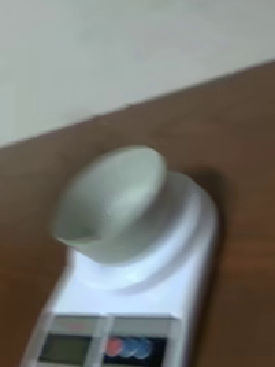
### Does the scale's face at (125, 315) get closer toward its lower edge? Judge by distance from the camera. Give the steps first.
Normal (right, down, forward): x=-0.55, y=-0.62, z=-0.56
Result: Yes

